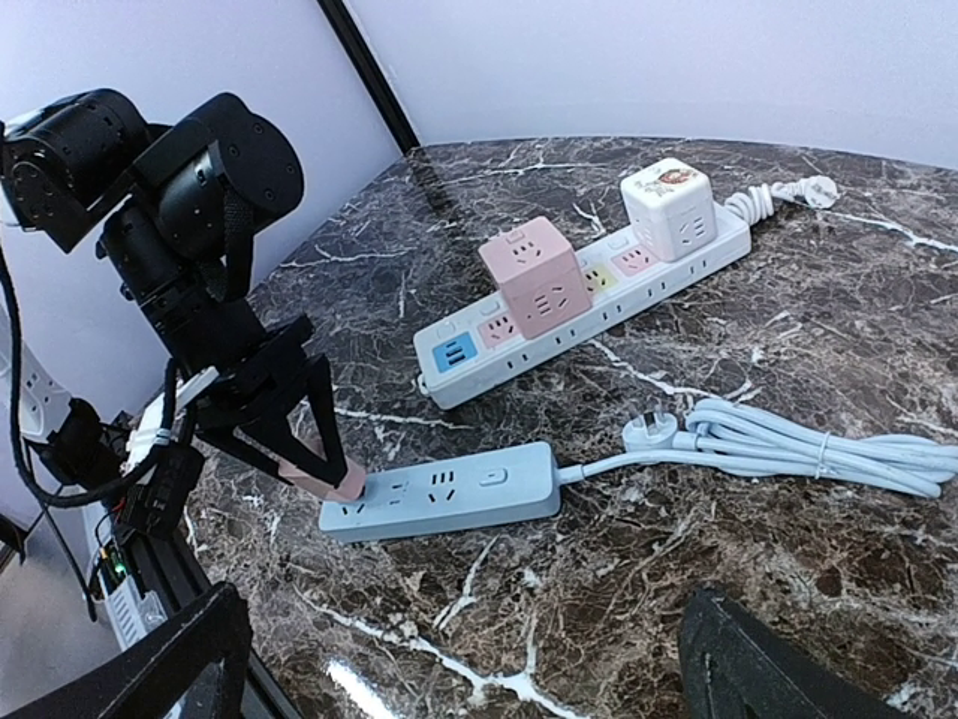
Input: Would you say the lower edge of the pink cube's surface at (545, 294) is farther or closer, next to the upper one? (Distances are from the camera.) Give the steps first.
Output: Normal (right, down, forward): x=0.25, y=0.60, z=-0.76
Result: Farther
